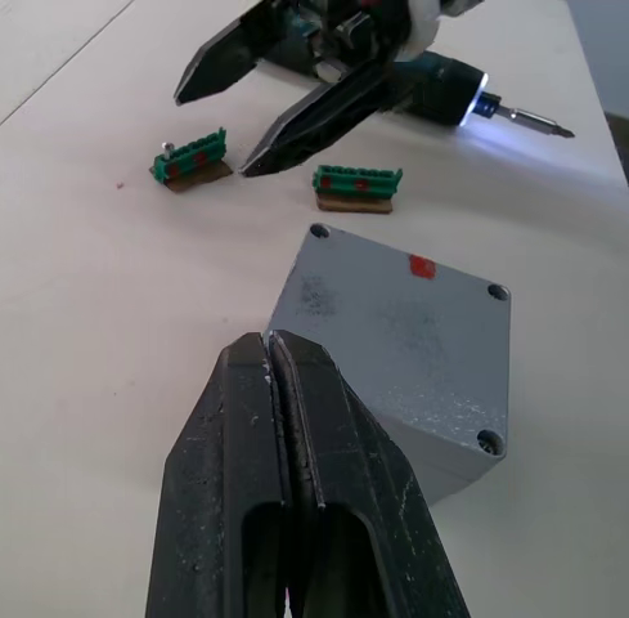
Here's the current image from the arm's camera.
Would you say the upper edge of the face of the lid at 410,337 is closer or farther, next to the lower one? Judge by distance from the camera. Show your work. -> Normal (right, down, forward): [0.25, -0.60, -0.76]
Result: farther
